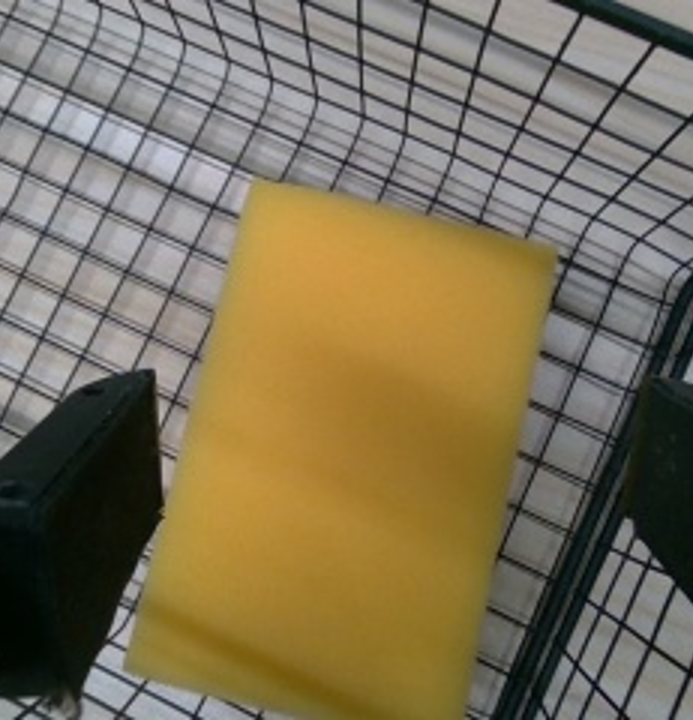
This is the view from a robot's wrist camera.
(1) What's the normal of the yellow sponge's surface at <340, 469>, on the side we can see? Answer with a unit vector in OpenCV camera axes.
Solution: (-0.02, -0.13, -0.99)
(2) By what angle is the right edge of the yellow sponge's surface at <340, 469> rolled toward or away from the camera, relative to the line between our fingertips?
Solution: 3 deg toward the camera
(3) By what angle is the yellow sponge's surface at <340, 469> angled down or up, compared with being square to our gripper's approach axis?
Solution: 25 deg up
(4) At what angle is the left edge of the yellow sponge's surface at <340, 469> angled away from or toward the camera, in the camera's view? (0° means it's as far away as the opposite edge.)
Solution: 1 deg away from the camera
